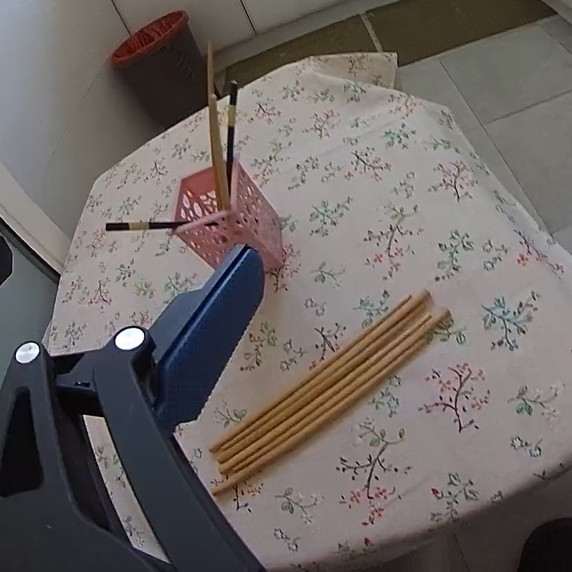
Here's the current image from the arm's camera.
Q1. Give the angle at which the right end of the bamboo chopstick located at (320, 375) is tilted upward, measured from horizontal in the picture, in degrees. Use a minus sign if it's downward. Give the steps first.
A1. Ends: right (425, 289); left (212, 452)
Result: 38

